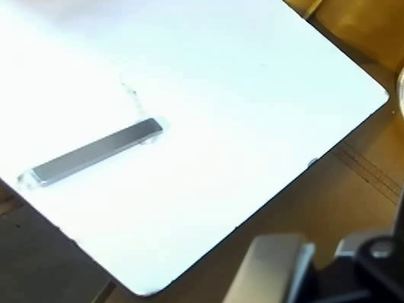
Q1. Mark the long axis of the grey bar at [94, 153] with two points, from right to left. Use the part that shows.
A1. [161, 122] and [19, 186]

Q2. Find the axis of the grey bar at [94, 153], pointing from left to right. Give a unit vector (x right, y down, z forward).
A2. x=0.77, y=-0.45, z=0.46

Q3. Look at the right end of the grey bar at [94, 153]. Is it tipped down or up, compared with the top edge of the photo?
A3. up

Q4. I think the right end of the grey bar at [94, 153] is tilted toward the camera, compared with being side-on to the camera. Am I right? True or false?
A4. false

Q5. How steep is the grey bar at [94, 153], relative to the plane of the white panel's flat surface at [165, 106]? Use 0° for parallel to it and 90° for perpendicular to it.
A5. 0 deg

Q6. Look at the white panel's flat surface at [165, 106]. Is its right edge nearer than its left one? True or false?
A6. false

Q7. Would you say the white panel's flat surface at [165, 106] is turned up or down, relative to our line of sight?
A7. up

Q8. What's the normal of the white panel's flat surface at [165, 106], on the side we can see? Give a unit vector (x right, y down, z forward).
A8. x=0.16, y=-0.56, z=-0.81

